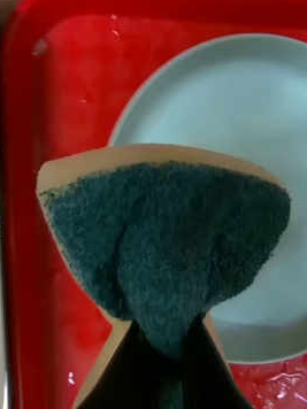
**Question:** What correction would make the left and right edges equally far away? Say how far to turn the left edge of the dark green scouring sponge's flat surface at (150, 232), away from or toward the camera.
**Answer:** turn it 1 degree away from the camera

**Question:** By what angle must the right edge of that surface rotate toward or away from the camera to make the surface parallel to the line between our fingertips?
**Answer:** turn it 4 degrees toward the camera

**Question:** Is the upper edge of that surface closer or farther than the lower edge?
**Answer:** closer

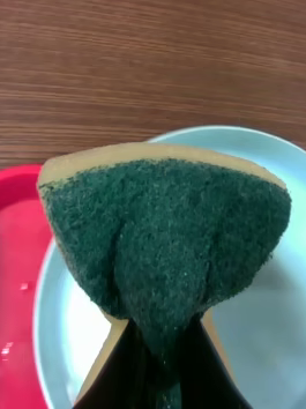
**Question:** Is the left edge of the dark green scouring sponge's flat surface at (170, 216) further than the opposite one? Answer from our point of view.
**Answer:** no

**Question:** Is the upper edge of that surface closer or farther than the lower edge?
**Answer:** closer

